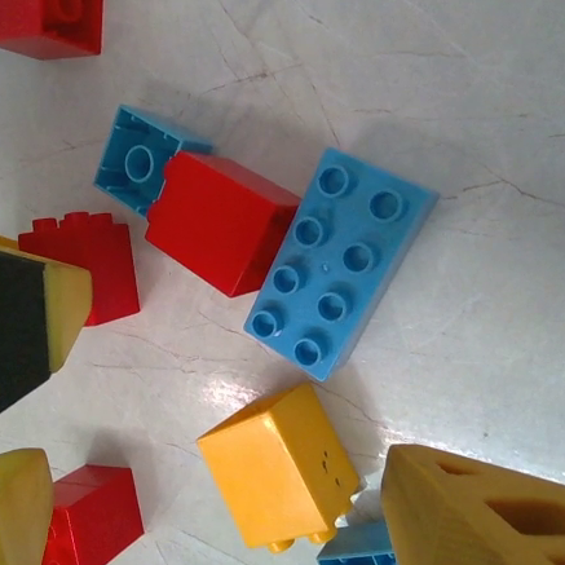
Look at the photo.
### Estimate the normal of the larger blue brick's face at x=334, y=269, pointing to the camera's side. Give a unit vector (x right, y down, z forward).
x=-0.40, y=0.12, z=-0.91

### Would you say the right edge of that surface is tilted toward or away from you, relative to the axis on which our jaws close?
toward

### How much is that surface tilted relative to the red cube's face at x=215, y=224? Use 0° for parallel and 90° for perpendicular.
1°

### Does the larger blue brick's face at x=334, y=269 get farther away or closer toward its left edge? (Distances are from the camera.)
farther away

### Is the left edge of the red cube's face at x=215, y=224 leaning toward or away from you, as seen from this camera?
away

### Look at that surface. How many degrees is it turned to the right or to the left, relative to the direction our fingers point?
34° left

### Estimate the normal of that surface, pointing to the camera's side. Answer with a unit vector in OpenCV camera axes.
x=-0.41, y=0.11, z=-0.90

